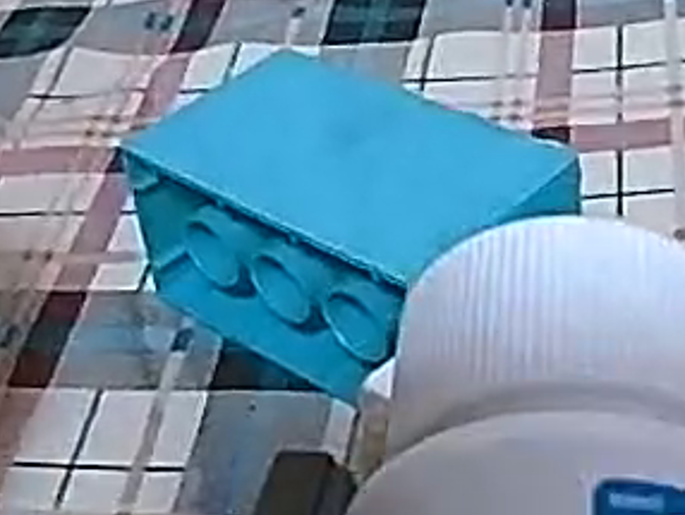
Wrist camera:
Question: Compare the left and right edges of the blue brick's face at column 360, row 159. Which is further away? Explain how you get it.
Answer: Normal (right, down, forward): [-0.16, -0.76, -0.63]
Result: Left

